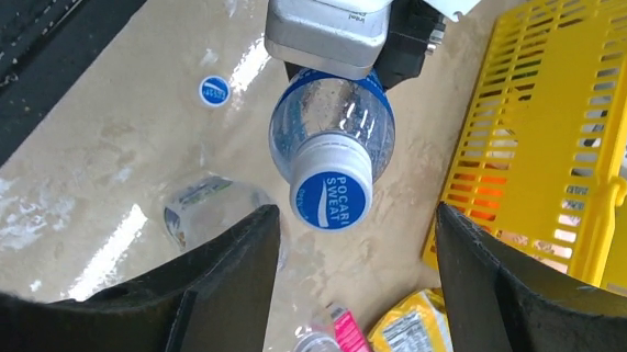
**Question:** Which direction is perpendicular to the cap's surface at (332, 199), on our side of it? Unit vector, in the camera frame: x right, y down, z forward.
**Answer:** x=-0.05, y=0.41, z=-0.91

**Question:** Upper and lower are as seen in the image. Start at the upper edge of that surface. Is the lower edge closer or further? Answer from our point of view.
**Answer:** Further

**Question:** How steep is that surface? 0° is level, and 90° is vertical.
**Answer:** 36 degrees

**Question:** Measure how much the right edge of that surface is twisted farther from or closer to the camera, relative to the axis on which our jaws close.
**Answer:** 3 degrees farther

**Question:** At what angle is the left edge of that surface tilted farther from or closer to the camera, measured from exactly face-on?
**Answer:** 1 degree farther

